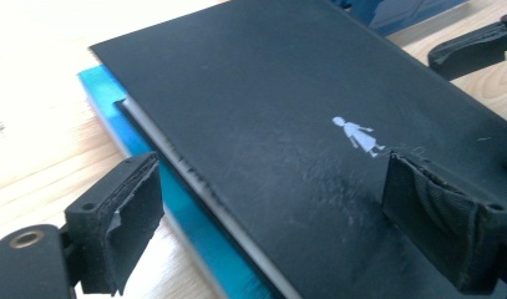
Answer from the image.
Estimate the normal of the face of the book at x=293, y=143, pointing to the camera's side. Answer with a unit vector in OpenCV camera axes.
[0.17, -0.50, -0.85]
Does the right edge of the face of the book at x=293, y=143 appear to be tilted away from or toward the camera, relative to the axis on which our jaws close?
Away from the camera.
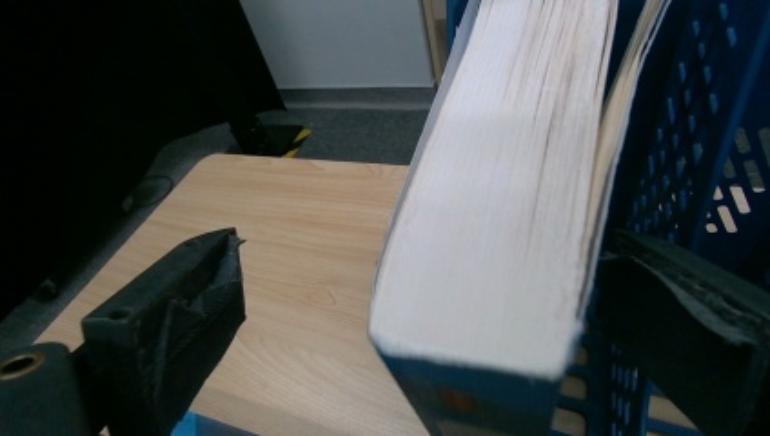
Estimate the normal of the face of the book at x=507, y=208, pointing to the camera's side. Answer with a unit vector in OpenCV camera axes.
[-0.22, -0.64, -0.74]
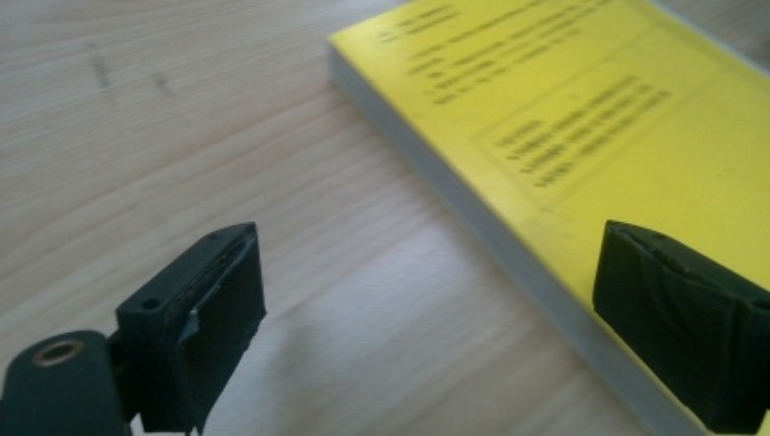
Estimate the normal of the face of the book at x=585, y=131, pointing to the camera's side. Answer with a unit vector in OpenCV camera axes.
[0.05, -0.44, -0.89]
